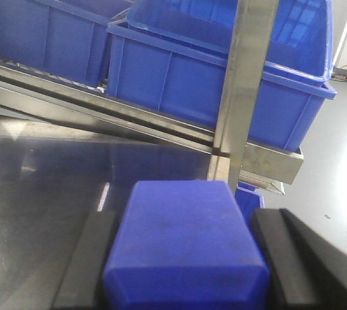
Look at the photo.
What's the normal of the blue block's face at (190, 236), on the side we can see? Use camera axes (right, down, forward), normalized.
(-0.02, -0.92, -0.38)

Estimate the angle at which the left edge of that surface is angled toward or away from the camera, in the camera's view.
0 degrees

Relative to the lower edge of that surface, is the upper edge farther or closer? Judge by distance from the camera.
Farther

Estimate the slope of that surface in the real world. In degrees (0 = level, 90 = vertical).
10 degrees

